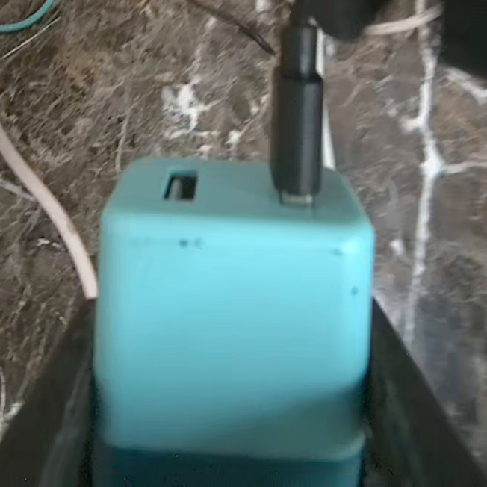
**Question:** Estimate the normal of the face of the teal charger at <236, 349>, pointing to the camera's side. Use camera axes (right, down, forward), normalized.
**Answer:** [0.03, 0.43, -0.90]

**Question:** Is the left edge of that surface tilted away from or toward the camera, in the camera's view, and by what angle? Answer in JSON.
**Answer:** {"direction": "toward", "degrees": 1}

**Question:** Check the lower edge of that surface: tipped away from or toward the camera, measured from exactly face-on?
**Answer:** Away.

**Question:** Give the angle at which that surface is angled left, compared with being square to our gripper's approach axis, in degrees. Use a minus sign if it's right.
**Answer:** 1

